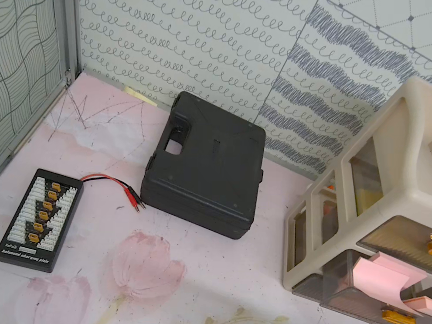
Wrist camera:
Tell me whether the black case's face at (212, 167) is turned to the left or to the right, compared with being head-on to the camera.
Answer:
right
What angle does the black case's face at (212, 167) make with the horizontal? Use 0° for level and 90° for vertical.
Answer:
0 deg
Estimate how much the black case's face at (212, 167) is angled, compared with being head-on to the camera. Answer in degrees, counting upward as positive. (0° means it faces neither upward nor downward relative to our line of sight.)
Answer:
44
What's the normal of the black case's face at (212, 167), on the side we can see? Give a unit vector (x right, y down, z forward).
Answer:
[0.33, -0.67, -0.66]
